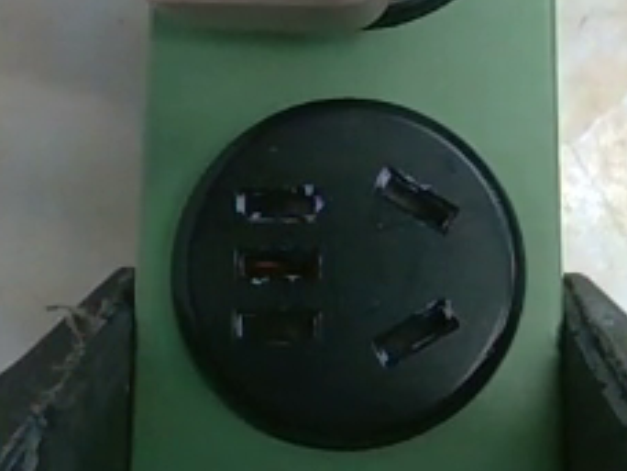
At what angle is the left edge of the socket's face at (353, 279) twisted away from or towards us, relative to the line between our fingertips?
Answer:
1° away from us
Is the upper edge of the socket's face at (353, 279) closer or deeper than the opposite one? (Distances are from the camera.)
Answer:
Deeper
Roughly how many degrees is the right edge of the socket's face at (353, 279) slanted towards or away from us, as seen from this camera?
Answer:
1° towards us
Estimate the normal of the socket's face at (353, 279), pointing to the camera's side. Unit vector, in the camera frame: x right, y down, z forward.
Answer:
(-0.05, -0.19, -0.98)
